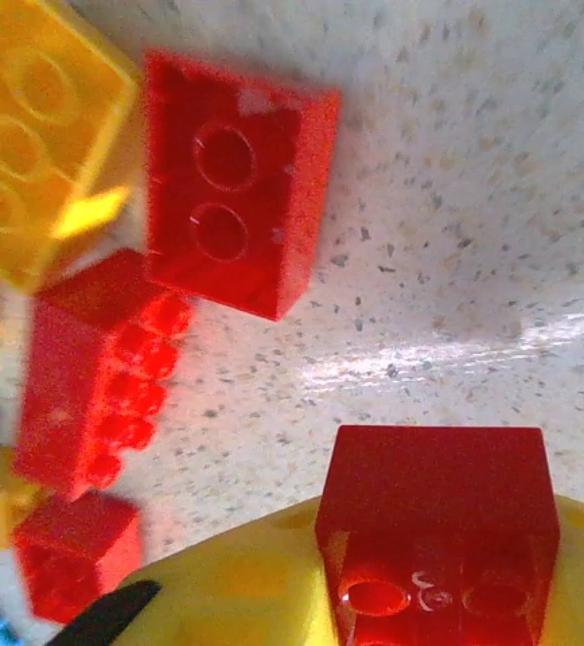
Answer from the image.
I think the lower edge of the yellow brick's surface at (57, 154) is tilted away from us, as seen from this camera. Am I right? yes
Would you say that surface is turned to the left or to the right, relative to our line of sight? left
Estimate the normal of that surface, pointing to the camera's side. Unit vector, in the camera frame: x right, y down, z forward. x=-0.44, y=0.40, z=-0.80
